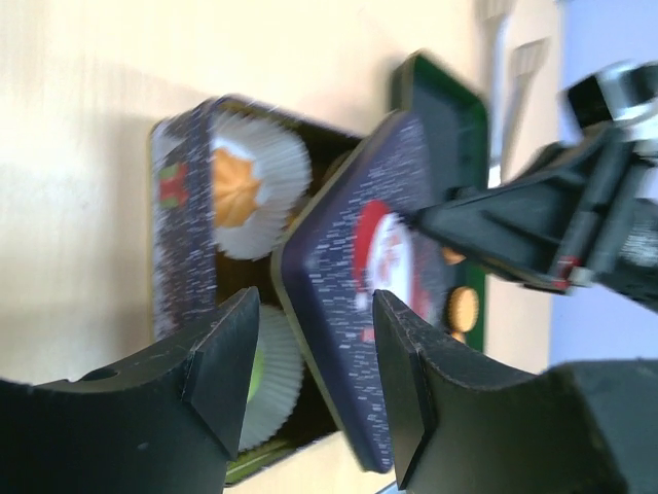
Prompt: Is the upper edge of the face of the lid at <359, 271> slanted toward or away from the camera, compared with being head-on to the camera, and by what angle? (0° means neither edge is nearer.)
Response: 0 deg

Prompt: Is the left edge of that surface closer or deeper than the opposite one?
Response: closer

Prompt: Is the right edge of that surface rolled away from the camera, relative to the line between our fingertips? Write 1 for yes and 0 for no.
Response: 1

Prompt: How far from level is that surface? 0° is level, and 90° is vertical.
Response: 7 deg

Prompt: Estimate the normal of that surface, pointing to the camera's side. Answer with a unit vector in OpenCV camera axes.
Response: x=0.81, y=-0.04, z=-0.59

